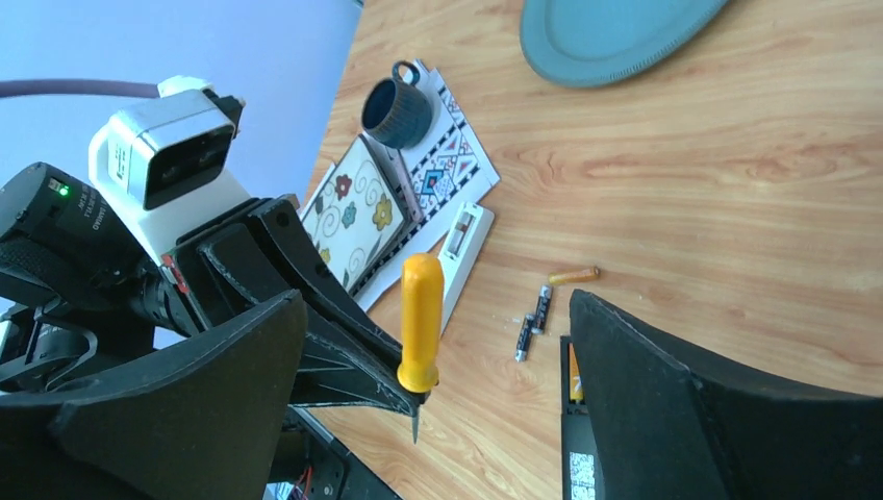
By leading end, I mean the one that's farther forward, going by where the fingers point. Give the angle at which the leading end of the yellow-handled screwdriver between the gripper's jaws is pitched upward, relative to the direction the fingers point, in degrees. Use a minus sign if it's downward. 74
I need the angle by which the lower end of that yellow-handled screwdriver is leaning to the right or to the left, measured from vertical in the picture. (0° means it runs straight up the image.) 2 deg left.
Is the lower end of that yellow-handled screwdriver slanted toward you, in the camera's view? No.
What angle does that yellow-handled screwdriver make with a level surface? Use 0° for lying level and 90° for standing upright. 33 deg.
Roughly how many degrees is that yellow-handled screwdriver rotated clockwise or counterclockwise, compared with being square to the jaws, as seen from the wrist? 4 deg CW.
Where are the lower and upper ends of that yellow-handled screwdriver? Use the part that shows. (418,393) and (423,253)
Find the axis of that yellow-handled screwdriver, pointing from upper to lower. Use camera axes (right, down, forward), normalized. [-0.05, 0.82, 0.56]
